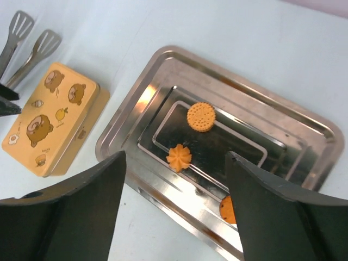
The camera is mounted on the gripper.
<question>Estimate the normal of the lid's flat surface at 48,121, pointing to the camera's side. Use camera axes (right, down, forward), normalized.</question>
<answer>x=-0.19, y=-0.18, z=-0.96</answer>
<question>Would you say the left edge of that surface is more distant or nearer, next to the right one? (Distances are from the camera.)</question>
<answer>more distant</answer>
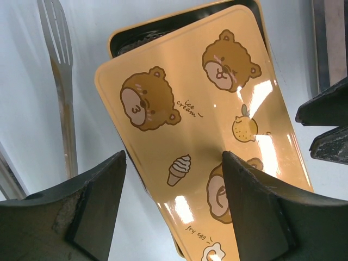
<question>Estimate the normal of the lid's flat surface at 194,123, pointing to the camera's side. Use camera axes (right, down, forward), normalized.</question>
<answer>x=0.15, y=0.15, z=-0.98</answer>
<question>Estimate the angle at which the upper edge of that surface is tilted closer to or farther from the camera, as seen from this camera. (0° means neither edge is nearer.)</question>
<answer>7 degrees closer</answer>
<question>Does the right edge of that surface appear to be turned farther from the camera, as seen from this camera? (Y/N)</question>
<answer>Y</answer>
